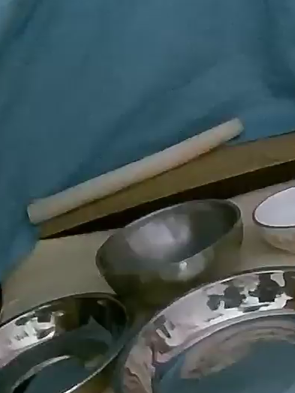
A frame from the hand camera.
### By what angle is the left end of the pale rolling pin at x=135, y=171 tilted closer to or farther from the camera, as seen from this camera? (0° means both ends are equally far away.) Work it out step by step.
Ends: left x=29, y=219; right x=244, y=129
Axis, right to left (right, down, forward): (-0.92, 0.37, -0.08)
Result: Closer by 5°

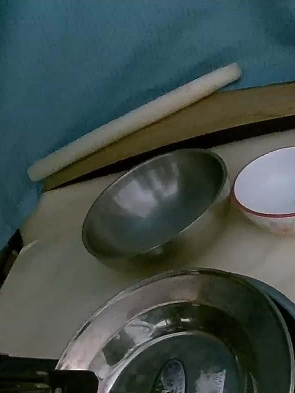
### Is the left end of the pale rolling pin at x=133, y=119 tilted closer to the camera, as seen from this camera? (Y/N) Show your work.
Ends: left x=31, y=179; right x=243, y=74
Axis, right to left (right, down, forward): (-0.88, 0.41, 0.25)
Result: N

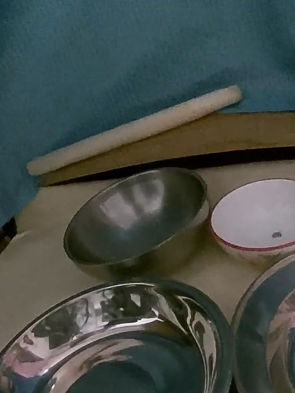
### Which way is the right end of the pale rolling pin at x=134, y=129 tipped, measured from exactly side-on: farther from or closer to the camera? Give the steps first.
Ends: right x=243, y=97; left x=30, y=175
Axis, left to right (right, down, forward): (0.90, -0.28, -0.34)
Result: Closer

